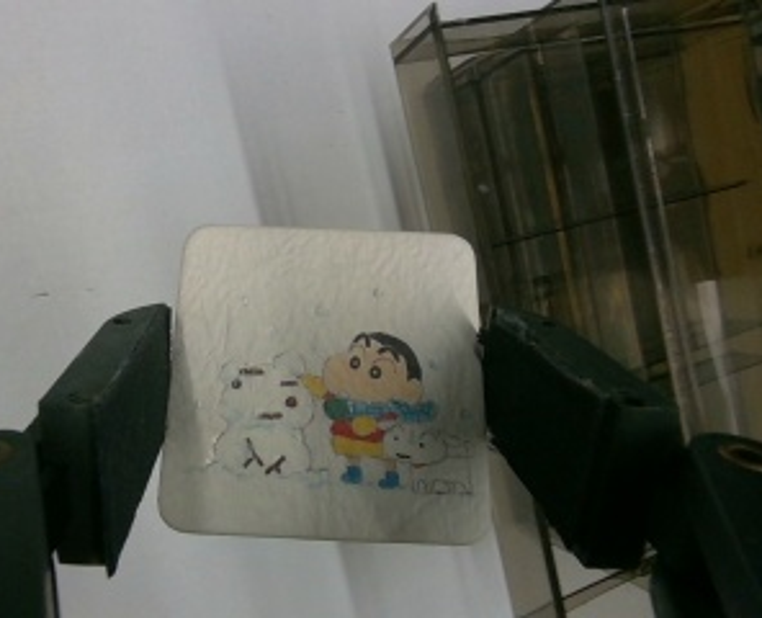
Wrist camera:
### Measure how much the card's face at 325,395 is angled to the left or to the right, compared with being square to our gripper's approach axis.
2° to the left

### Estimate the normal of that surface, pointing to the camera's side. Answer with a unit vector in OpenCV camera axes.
x=0.15, y=-0.22, z=-0.96

